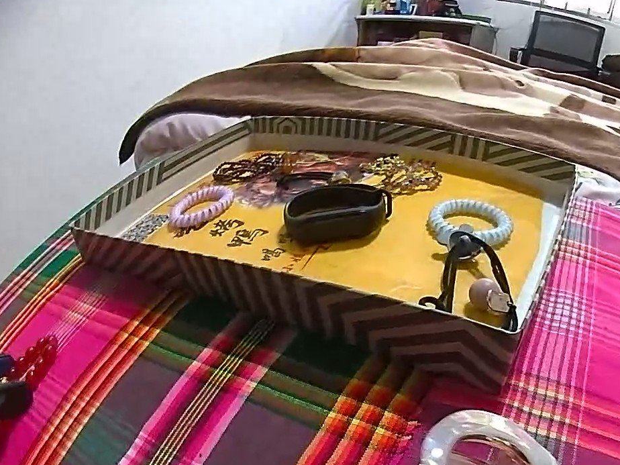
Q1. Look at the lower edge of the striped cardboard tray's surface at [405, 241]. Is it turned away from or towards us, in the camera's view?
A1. towards

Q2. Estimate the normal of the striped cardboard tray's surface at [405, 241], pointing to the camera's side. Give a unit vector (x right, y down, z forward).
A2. x=-0.11, y=-0.86, z=-0.50

